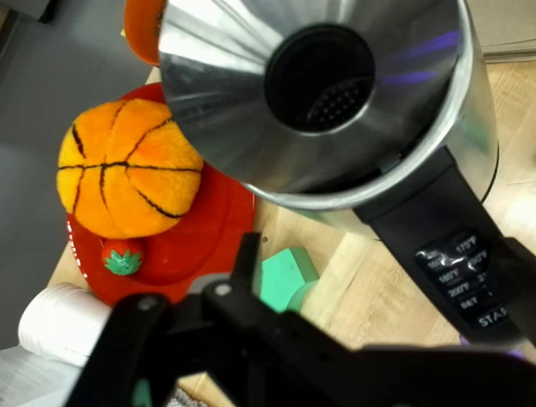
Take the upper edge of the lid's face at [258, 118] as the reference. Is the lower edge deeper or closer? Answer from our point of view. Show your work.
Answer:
Normal (right, down, forward): (-0.06, 0.44, -0.90)
Result: deeper
